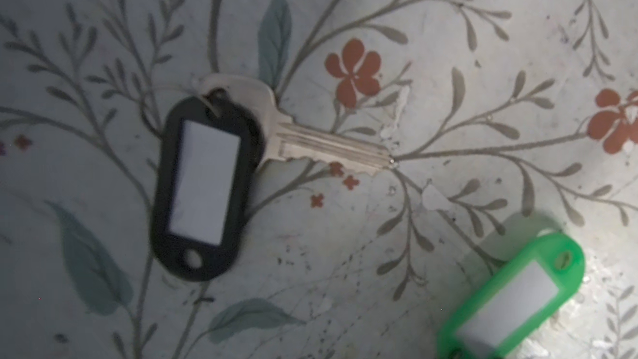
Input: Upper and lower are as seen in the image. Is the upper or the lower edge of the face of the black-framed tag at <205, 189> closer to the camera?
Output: upper
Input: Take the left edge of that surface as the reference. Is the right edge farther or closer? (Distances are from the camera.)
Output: closer
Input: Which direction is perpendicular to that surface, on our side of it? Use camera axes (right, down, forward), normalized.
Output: (-0.35, 0.17, -0.92)
